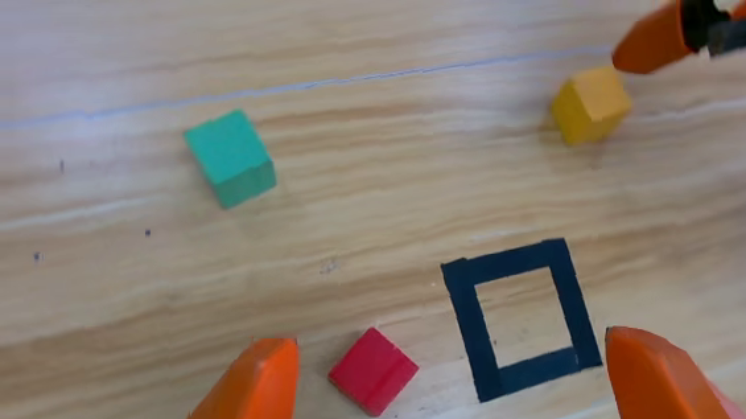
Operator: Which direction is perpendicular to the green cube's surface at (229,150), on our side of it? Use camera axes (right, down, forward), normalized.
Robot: [0.10, -0.40, -0.91]
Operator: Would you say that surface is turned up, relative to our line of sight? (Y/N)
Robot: Y
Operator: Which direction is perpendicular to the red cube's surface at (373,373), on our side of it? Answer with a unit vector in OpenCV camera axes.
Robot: [0.06, -0.38, -0.92]
